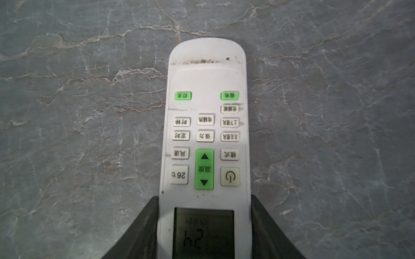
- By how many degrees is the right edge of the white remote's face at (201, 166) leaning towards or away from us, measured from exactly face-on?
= Towards by 4°.
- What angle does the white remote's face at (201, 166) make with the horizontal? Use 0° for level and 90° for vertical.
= 0°.
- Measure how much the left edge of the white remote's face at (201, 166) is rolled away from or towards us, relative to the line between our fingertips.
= Away by 4°.
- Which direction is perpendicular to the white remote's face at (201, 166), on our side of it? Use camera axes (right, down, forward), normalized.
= [-0.03, -0.17, -0.98]
